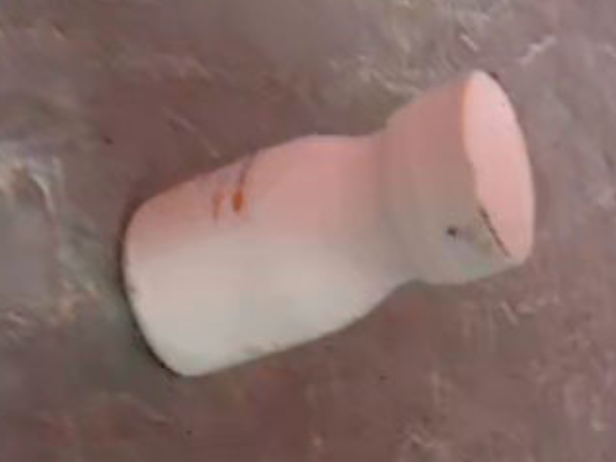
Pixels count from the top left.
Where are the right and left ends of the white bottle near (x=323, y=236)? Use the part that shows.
(x=528, y=157) and (x=133, y=310)
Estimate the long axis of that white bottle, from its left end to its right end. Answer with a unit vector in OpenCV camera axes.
x=0.87, y=-0.29, z=-0.40
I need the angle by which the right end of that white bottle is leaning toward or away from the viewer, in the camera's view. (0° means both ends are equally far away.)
toward the viewer by 24°
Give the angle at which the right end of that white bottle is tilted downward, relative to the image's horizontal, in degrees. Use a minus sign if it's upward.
-21
